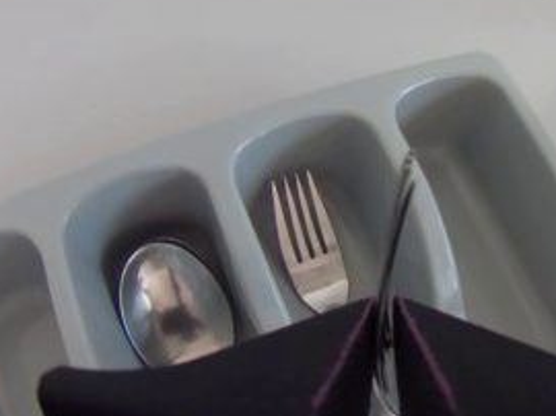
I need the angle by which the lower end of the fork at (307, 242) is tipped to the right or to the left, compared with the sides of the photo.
15 degrees right
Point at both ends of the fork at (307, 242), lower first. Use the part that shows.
(326, 311) and (289, 174)
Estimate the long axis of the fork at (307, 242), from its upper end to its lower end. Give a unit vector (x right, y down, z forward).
(0.24, 0.95, -0.19)
